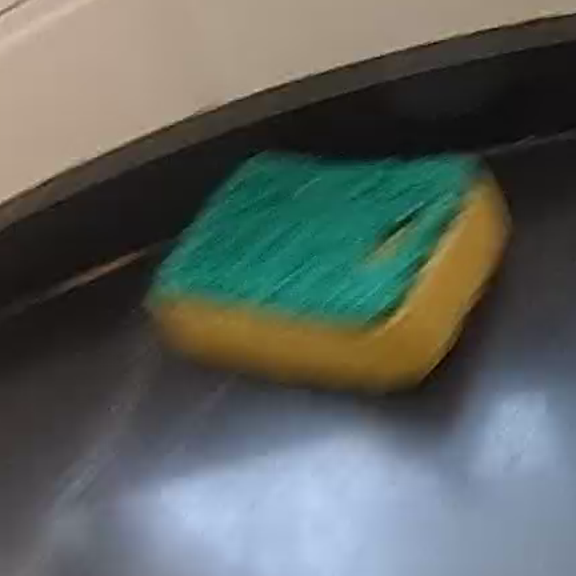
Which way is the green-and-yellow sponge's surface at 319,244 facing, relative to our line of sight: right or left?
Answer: Left
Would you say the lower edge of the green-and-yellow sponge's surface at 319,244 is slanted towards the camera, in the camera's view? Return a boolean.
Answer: True
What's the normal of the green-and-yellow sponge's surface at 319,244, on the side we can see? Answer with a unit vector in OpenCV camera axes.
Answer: [-0.43, -0.65, -0.63]
